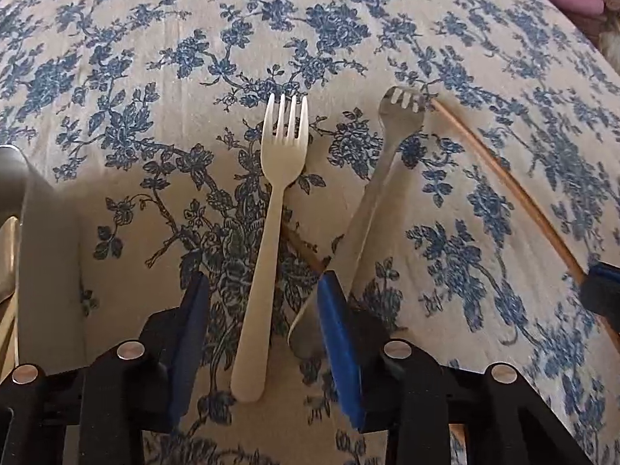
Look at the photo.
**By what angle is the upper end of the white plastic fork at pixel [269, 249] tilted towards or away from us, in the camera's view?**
away from us by 28 degrees

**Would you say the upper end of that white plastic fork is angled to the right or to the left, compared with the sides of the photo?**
to the right

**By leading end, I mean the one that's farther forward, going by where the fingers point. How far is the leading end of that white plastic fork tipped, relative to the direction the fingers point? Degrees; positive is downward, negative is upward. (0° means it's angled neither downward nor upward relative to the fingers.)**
-43

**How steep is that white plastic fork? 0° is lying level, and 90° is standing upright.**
2 degrees

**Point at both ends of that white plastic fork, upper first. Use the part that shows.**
[290, 94] and [246, 402]

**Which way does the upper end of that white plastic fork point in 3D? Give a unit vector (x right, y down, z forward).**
x=0.08, y=-0.89, z=0.44

